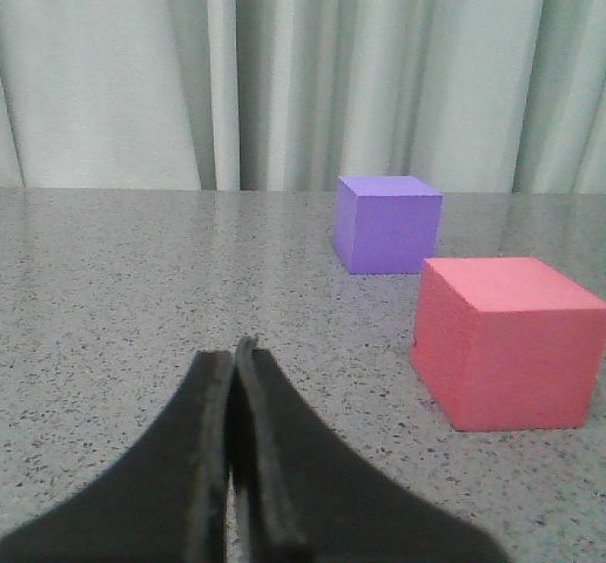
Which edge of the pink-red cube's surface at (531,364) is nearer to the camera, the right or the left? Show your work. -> Normal (right, down, forward): [0.18, 0.40, -0.90]
Result: The left edge
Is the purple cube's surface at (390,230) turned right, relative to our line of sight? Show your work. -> Normal (right, down, forward): [0.16, 0.40, -0.90]
Result: Yes
